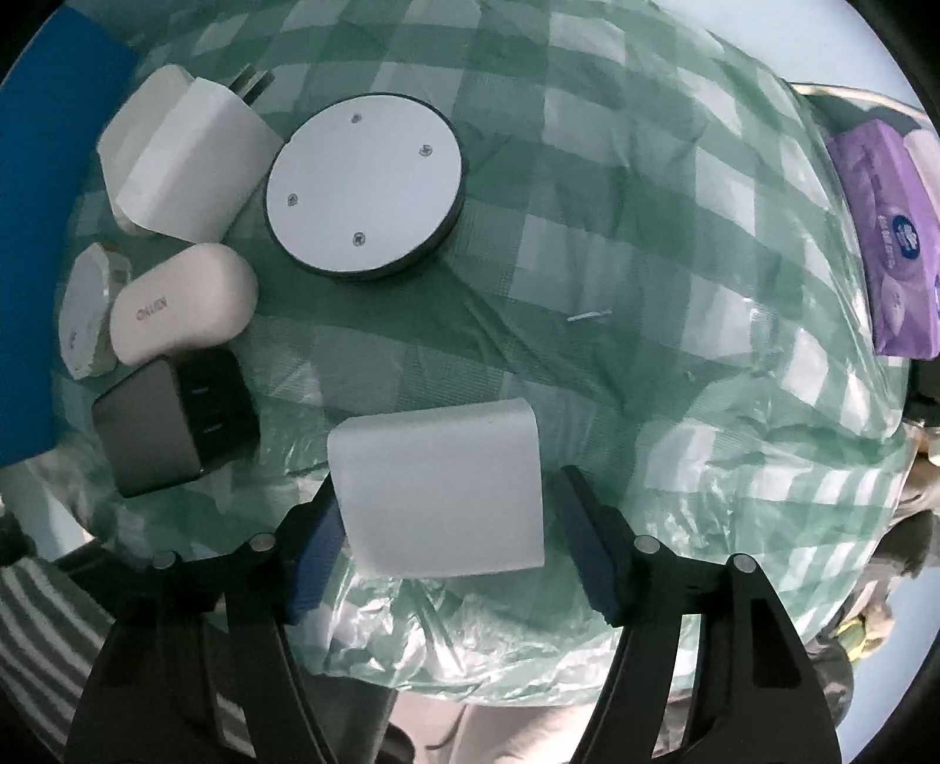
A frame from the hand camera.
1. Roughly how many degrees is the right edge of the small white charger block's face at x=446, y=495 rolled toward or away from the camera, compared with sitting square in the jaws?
3 degrees toward
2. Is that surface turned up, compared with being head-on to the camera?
no
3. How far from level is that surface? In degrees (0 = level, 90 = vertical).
2 degrees
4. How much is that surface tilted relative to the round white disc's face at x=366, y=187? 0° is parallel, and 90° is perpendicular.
3 degrees
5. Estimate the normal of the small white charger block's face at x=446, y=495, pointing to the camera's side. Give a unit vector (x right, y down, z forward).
(-0.02, 0.09, -1.00)
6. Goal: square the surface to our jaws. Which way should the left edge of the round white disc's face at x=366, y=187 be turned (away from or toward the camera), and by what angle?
turn it 2 degrees toward the camera
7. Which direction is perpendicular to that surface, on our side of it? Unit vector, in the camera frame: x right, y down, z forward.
(0.01, 0.13, -0.99)
